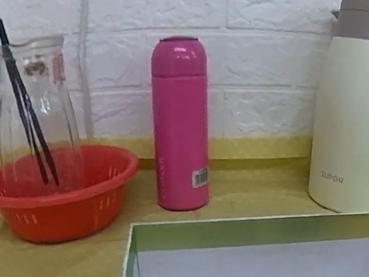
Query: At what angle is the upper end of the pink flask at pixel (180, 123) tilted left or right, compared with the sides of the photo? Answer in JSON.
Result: {"direction": "left", "degrees": 3}
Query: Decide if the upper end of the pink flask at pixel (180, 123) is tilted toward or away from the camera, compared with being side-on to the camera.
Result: toward
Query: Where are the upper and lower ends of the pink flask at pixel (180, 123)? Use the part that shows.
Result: (176, 36) and (185, 210)
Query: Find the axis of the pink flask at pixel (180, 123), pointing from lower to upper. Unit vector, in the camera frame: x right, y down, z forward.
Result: (-0.06, -0.98, -0.21)
